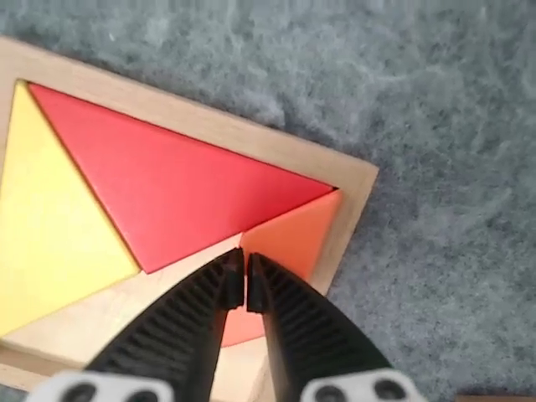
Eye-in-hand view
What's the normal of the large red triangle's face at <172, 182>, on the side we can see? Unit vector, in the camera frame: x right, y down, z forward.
x=-0.02, y=0.26, z=-0.97
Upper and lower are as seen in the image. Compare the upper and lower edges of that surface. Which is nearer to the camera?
upper
